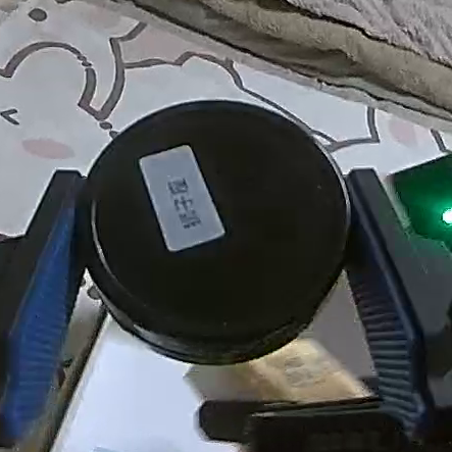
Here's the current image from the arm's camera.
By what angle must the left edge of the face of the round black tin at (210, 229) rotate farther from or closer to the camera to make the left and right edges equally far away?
turn it 3° closer to the camera
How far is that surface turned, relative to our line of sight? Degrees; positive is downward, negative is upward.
-22
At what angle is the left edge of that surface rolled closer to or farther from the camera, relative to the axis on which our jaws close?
3° farther
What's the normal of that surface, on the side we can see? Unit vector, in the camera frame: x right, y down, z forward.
[-0.02, -0.37, -0.93]
